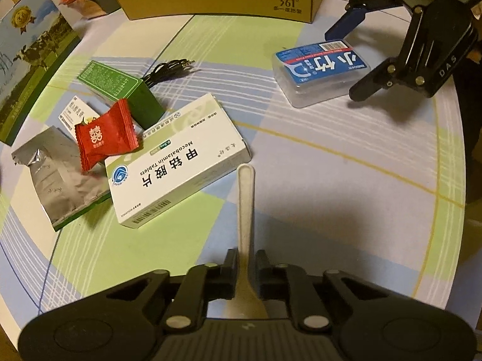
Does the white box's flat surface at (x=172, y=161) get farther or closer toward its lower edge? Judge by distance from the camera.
Closer.
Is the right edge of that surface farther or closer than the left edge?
Closer.
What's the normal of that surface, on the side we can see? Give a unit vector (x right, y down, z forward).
[-0.17, -0.34, -0.92]
